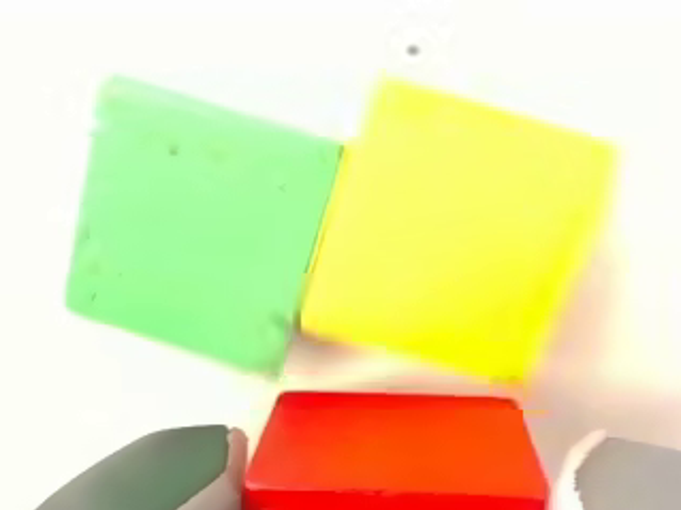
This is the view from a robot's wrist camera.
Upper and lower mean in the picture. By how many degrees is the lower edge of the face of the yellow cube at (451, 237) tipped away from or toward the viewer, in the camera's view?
Away by 6 degrees.
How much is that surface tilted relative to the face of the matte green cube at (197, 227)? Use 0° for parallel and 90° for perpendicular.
2 degrees.
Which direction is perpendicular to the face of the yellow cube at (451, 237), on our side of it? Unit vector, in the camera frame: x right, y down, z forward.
[-0.05, 0.13, -0.99]
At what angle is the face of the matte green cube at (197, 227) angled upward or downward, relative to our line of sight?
Down by 8 degrees.
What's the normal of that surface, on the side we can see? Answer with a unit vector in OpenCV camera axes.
[-0.05, 0.16, -0.99]
